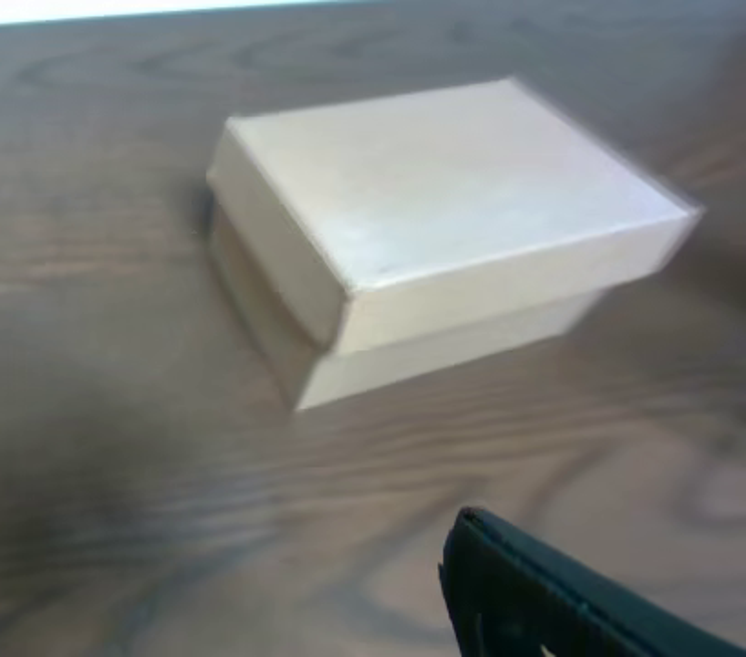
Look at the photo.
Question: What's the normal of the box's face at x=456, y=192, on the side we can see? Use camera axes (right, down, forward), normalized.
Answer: x=0.30, y=-0.63, z=-0.71

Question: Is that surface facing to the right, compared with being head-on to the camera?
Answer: yes

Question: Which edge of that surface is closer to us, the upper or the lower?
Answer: lower

